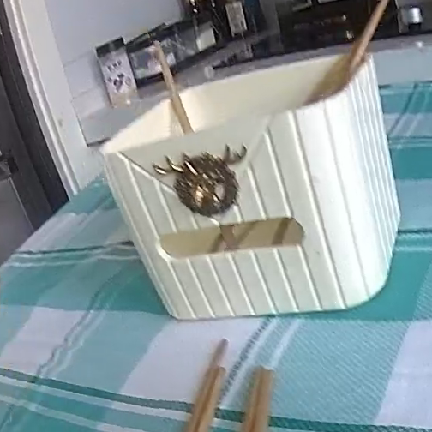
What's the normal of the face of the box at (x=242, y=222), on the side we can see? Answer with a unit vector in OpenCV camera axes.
(-0.37, 0.51, -0.77)
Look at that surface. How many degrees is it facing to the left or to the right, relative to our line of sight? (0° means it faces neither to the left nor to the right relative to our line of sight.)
Left by 23 degrees
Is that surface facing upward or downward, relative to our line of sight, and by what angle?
Down by 34 degrees
